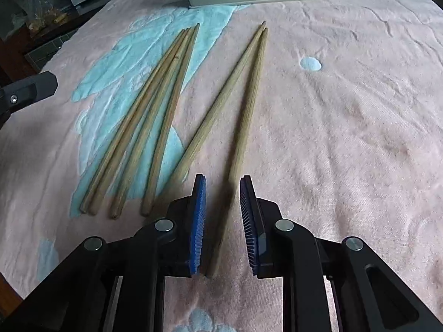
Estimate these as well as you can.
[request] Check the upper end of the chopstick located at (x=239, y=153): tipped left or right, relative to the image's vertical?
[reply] Right.
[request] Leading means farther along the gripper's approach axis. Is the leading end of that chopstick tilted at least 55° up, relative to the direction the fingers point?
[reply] No.
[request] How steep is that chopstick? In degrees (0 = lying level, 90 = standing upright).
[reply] 2°.
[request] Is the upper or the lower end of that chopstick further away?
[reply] Upper.
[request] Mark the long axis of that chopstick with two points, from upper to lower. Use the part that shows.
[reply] (x=265, y=27) and (x=208, y=277)
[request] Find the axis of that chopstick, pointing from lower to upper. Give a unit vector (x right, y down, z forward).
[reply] (0.23, -0.89, 0.38)
